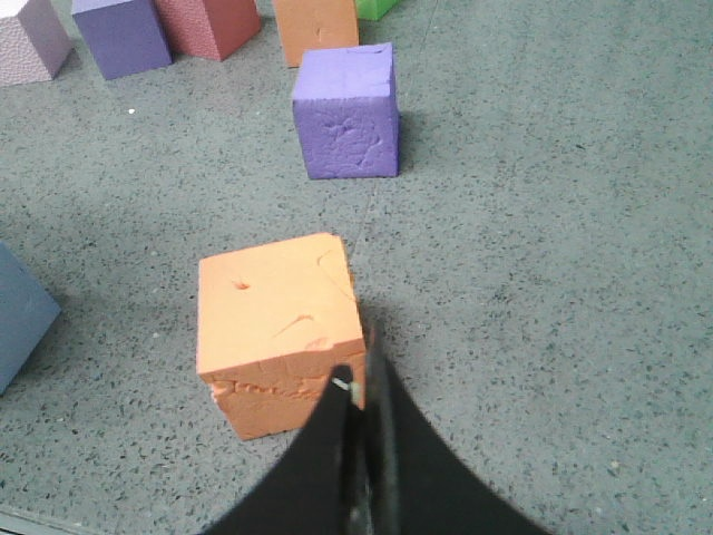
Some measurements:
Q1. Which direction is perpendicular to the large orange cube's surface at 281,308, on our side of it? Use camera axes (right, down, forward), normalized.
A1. x=-0.10, y=-0.65, z=-0.76

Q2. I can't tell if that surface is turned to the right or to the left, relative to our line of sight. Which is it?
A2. left

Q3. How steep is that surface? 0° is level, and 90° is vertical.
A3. 1 degree

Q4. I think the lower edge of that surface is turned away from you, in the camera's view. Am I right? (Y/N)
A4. N

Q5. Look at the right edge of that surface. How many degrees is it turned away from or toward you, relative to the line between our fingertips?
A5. 4 degrees toward

